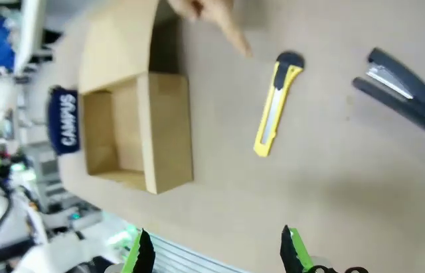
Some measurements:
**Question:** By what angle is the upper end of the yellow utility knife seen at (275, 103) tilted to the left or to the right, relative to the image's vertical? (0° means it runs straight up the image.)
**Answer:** 17° to the right

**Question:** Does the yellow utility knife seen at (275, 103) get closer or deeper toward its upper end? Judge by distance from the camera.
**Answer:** closer

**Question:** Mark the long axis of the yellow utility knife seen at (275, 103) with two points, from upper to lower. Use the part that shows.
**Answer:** (291, 51) and (258, 155)

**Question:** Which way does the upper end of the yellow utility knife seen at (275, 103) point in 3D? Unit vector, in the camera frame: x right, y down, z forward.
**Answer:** x=0.22, y=-0.90, z=-0.37

